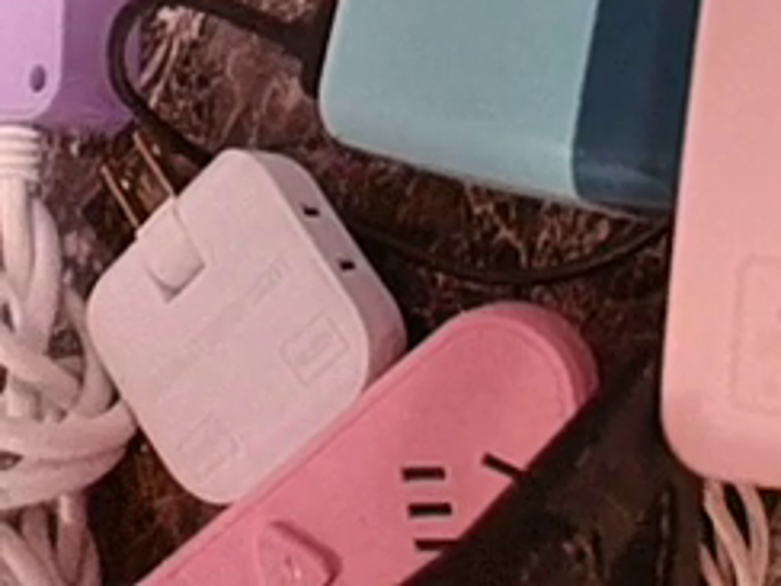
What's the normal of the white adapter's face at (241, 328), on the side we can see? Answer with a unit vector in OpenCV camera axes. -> [-0.49, 0.06, -0.87]
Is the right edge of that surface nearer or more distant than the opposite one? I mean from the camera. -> Nearer.
